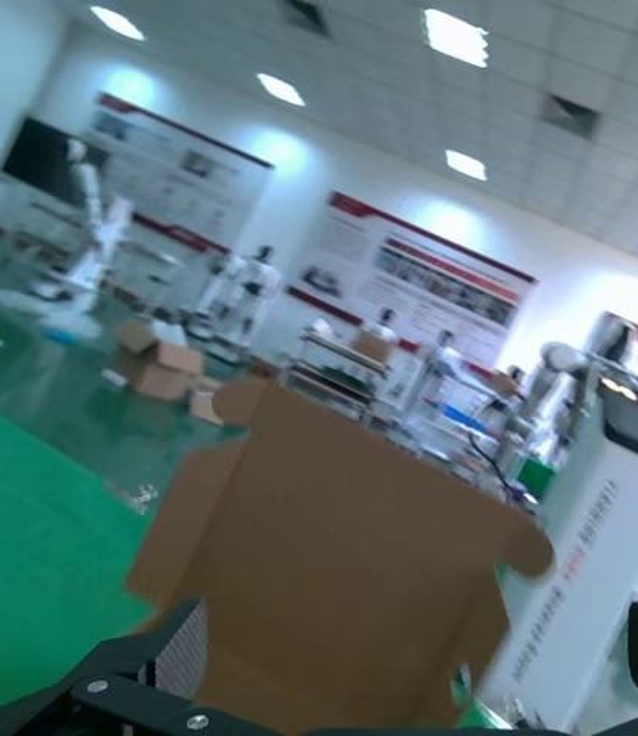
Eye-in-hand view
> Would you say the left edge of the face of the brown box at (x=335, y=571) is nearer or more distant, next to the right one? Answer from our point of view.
More distant
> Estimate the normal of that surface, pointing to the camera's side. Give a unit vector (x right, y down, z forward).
[-0.23, -0.01, -0.97]
